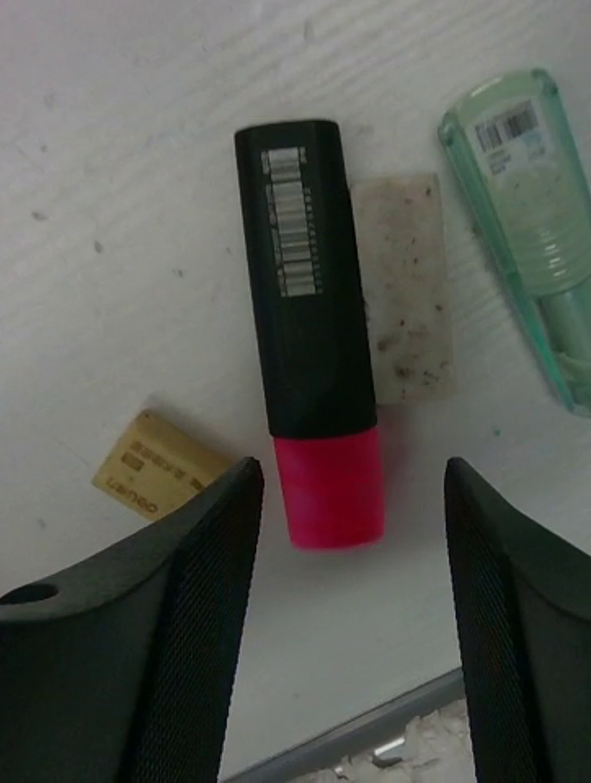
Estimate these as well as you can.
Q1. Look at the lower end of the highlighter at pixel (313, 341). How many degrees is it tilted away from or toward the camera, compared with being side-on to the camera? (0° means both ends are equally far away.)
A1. Away from the camera by 8 degrees.

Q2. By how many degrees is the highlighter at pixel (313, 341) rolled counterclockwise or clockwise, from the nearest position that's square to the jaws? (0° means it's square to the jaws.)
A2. Counterclockwise by 11 degrees.

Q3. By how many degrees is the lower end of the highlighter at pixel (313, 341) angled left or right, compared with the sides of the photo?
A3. Right by 10 degrees.

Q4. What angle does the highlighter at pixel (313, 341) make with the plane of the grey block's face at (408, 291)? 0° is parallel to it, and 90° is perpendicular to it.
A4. 4 degrees.

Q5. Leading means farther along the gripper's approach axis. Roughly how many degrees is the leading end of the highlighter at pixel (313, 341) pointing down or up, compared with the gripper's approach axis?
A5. Up by 55 degrees.

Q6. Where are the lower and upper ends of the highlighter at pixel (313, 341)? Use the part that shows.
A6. (348, 548) and (277, 122)

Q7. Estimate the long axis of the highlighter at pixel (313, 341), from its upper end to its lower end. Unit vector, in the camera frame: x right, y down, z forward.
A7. [0.17, 0.97, 0.19]

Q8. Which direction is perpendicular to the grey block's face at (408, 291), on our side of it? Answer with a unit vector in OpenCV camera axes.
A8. [-0.13, 0.29, -0.95]

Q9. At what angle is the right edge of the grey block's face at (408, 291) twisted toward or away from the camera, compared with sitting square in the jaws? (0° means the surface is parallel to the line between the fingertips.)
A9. Toward the camera by 1 degree.

